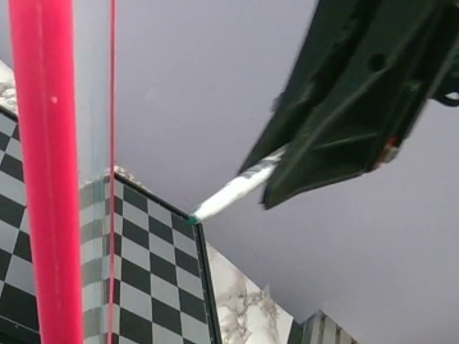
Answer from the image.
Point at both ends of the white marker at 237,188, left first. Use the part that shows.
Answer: 190,222 and 288,152
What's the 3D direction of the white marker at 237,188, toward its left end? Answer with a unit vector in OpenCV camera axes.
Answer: x=-0.60, y=0.40, z=-0.69
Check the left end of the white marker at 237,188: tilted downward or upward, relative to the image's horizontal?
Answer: down
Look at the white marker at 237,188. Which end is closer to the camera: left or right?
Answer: left
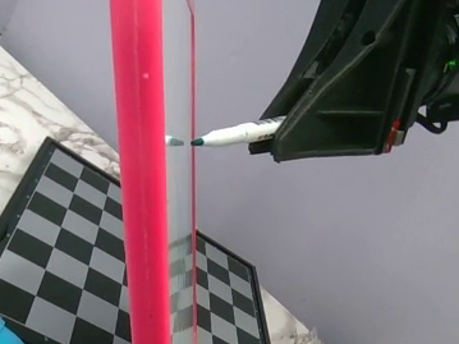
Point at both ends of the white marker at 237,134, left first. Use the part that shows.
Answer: 191,143 and 285,125
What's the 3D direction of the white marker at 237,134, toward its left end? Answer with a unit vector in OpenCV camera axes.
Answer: x=-0.72, y=0.17, z=-0.67
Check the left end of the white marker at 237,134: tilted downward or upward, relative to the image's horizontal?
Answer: down
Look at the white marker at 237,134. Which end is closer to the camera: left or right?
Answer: left
